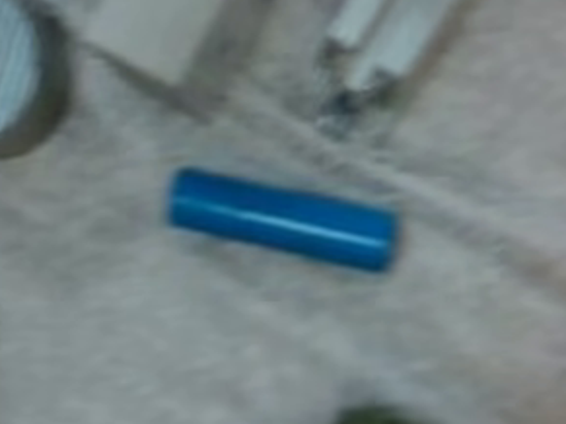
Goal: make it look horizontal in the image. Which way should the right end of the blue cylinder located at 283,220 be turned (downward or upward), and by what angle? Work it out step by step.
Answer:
Ends: right 396,245; left 170,195
Result: Turn it up by 12 deg.
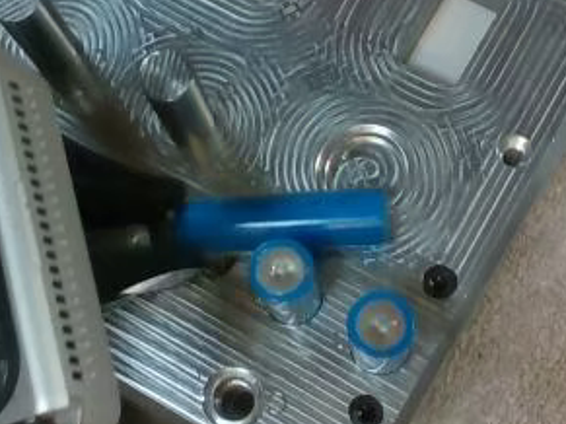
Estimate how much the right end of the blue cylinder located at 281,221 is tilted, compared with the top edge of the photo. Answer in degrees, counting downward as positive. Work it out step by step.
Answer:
Ends: right 388,215; left 175,227
Result: -3
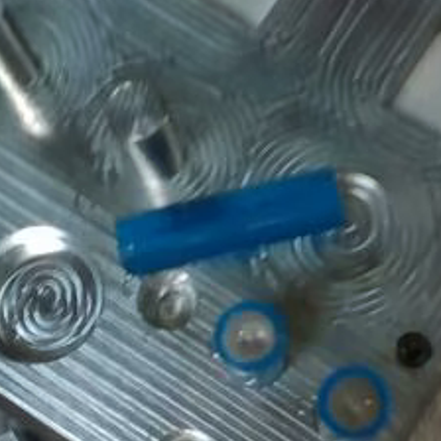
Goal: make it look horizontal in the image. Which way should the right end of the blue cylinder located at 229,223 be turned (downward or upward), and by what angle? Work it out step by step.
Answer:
Ends: right 342,197; left 118,250
Result: Turn it down by 13 deg.
